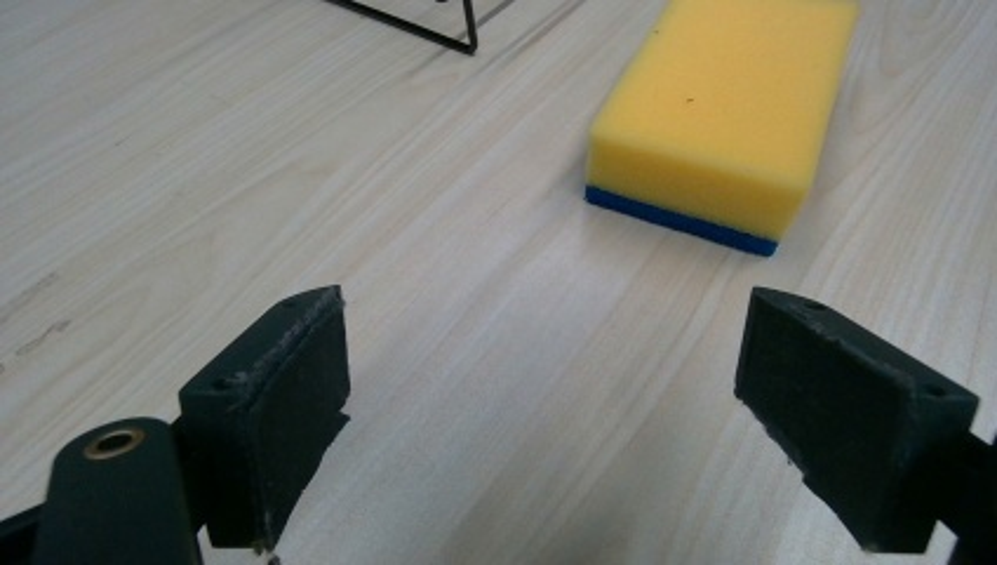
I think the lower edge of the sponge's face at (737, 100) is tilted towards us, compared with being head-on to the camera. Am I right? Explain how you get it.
Normal (right, down, forward): [-0.08, -0.55, -0.83]
Result: Yes
